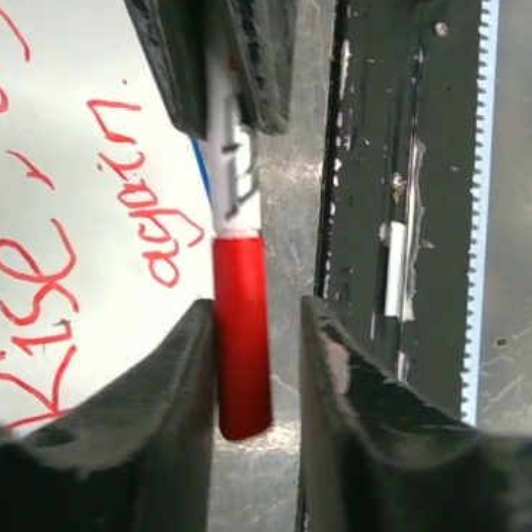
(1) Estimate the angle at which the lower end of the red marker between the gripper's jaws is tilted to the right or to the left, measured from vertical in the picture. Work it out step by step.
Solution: Ends: lower (x=251, y=438); upper (x=219, y=12)
Result: 4° to the right.
